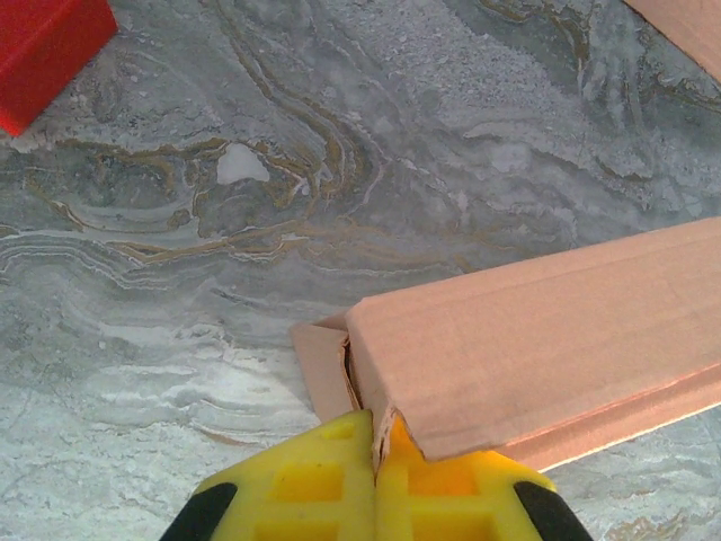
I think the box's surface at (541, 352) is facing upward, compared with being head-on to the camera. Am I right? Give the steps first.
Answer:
Normal (right, down, forward): [0.05, -0.68, -0.74]
Result: yes
